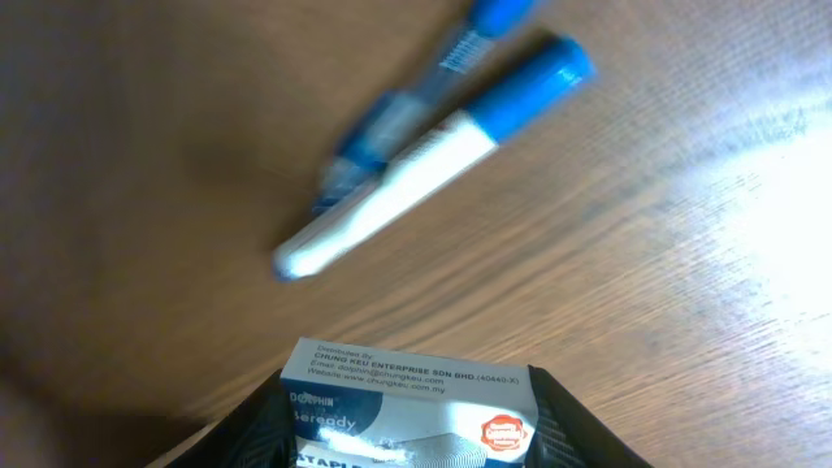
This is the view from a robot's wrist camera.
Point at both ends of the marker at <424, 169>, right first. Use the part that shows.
<585, 53> and <276, 275>
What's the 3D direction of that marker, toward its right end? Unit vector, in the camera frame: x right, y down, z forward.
[0.79, -0.52, -0.34]
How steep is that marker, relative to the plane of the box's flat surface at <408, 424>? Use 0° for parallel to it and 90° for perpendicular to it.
4°
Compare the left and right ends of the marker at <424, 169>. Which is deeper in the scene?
Left
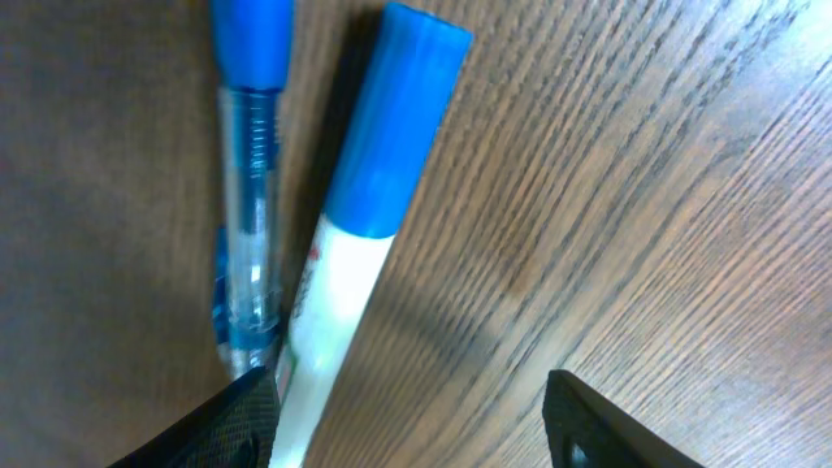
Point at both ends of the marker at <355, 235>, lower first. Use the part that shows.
<272, 467> and <434, 16>
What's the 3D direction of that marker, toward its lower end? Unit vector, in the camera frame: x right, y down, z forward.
[-0.36, 0.81, 0.47]
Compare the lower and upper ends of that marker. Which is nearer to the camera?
Upper
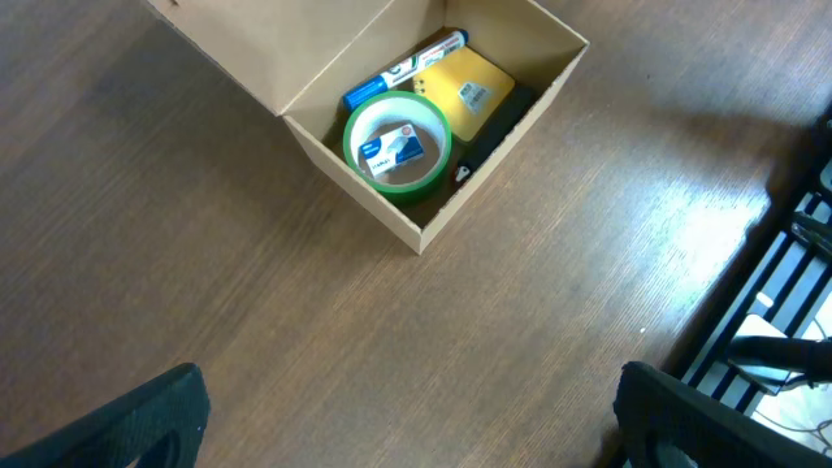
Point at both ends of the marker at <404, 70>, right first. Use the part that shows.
<468, 35> and <344, 104>
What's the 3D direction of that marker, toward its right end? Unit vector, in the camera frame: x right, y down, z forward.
[0.76, -0.56, 0.33]
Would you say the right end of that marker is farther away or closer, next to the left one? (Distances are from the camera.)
Farther away
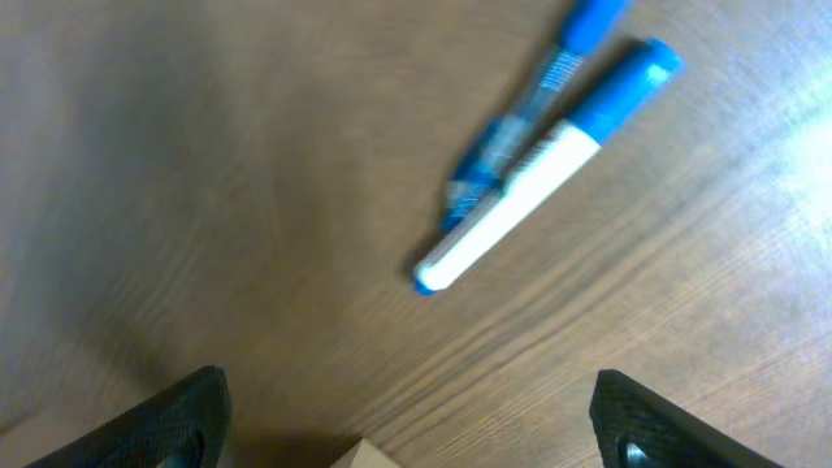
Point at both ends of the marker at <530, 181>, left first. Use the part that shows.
<417, 291> and <668, 47>
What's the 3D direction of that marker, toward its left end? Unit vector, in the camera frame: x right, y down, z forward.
[-0.62, 0.66, 0.42]
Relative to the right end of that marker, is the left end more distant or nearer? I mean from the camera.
More distant
